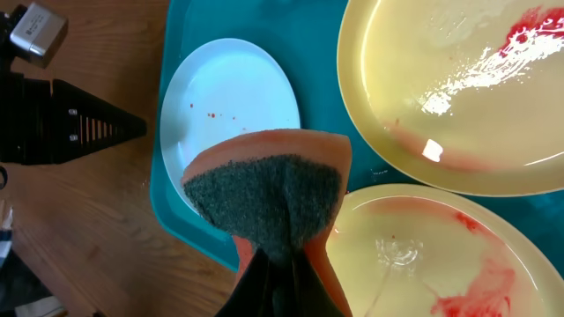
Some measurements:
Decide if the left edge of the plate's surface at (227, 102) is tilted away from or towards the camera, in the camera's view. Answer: Away
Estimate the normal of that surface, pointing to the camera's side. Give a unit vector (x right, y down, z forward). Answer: x=-0.51, y=0.11, z=-0.85
